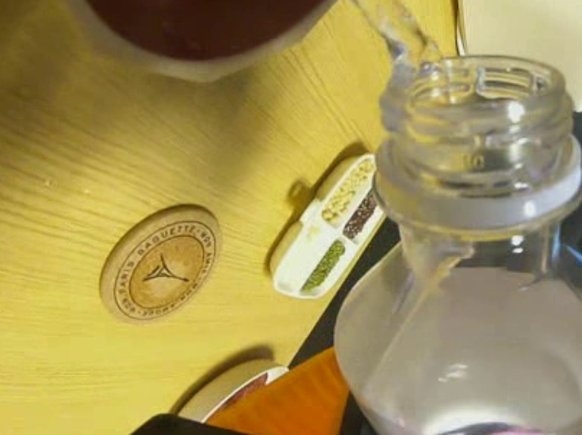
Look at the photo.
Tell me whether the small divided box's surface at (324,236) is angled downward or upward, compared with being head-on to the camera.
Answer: Downward
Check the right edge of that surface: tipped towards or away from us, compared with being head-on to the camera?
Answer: Away from us
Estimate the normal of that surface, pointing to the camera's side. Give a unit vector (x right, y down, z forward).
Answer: x=0.72, y=0.42, z=-0.56
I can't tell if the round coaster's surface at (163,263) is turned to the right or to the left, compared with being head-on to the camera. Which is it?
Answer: To the right
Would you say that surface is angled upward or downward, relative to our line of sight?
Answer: Downward
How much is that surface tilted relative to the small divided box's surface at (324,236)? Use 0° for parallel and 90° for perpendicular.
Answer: 9°
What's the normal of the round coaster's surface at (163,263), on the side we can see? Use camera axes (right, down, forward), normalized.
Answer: x=0.78, y=0.46, z=-0.42
